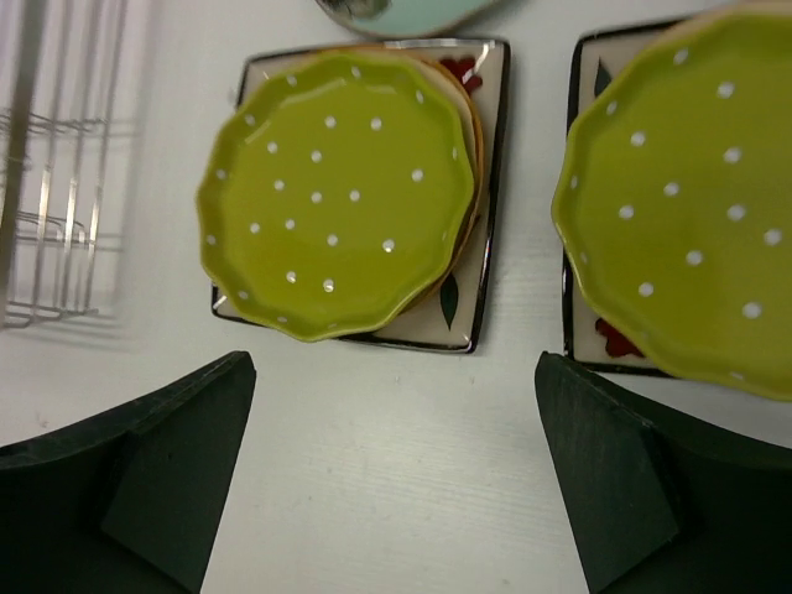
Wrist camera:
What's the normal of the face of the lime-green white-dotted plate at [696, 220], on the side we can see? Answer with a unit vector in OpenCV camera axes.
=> x=-0.27, y=-0.13, z=-0.95
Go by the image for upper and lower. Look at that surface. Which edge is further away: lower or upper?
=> Upper.
